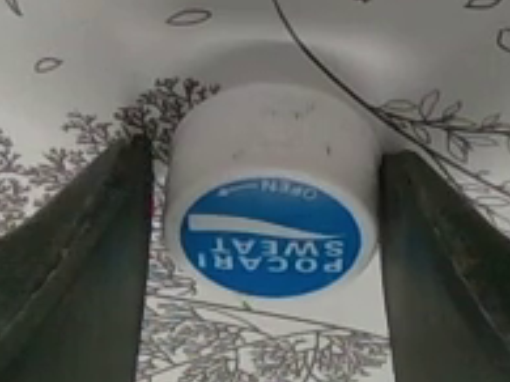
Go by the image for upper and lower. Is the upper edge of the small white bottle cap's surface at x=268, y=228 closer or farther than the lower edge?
closer

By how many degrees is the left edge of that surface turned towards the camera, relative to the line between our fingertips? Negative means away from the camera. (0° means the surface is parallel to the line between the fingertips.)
-3

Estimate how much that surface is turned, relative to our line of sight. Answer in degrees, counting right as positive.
-4

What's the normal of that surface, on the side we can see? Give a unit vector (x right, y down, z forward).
[-0.06, 0.69, -0.72]

